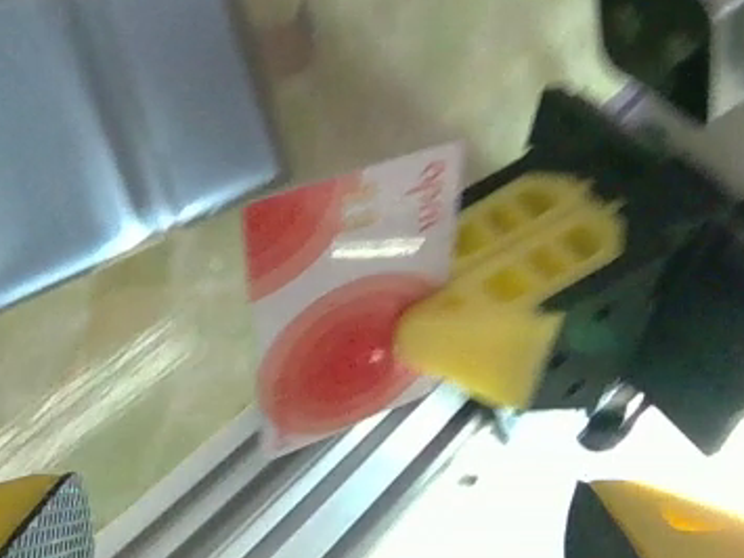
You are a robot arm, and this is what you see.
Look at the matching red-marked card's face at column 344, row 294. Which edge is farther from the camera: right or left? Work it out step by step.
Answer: Normal (right, down, forward): [0.52, 0.56, -0.64]
Result: Right.
